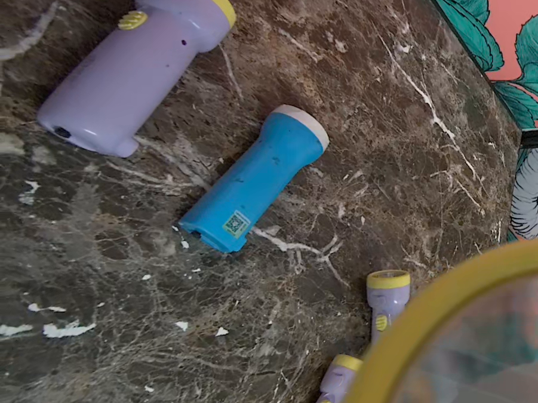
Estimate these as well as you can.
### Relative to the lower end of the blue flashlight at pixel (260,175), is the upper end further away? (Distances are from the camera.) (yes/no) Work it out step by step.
Ends: upper (311,115); lower (203,242)
Axis, lower to upper (right, down, forward): x=0.55, y=-0.79, z=0.26
Result: Yes.

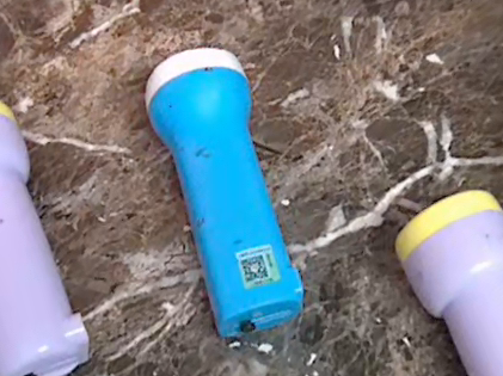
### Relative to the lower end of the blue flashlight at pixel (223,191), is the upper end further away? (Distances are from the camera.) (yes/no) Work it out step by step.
Ends: upper (181,52); lower (264,329)
Axis, lower to upper (right, down, forward): x=-0.29, y=-0.86, z=0.42
Result: Yes.

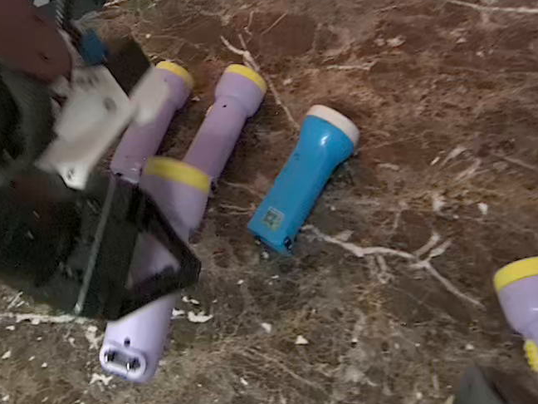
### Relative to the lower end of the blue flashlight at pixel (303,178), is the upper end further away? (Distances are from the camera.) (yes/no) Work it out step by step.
Ends: upper (340,113); lower (264,243)
Axis, lower to upper (right, down, forward): x=0.54, y=-0.83, z=0.15
Result: Yes.

